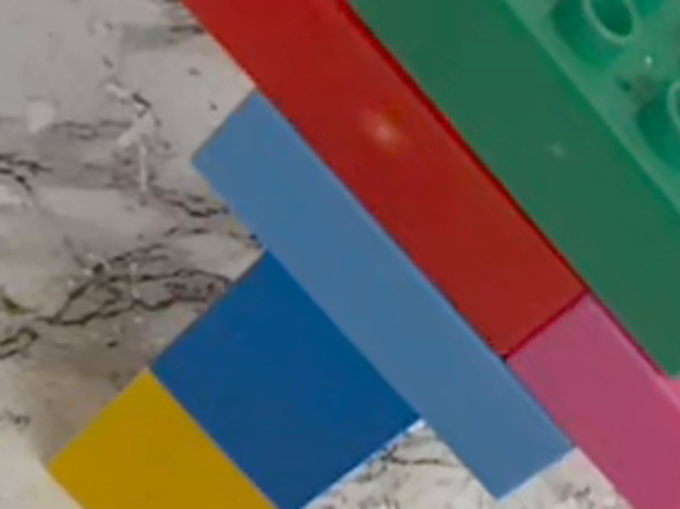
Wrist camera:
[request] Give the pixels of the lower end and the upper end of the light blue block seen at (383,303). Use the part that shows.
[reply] (540,481) and (223,120)
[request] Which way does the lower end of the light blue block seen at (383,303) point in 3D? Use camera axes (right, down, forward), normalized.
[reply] [0.67, 0.73, 0.14]
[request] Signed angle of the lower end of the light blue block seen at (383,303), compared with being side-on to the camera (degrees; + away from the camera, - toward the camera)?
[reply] 10
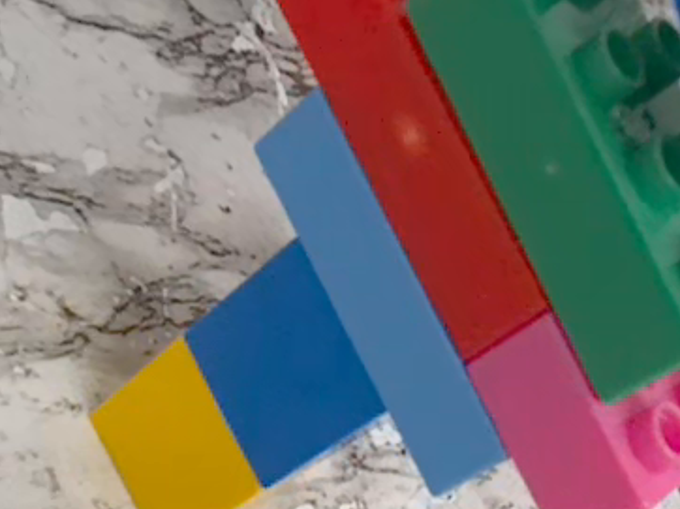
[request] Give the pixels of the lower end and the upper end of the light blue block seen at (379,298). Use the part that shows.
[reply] (474,477) and (280,113)
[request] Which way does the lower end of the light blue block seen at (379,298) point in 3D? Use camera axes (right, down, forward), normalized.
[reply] [0.49, 0.87, -0.07]
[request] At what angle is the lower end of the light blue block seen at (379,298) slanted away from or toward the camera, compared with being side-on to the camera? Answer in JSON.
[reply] {"direction": "toward", "degrees": 1}
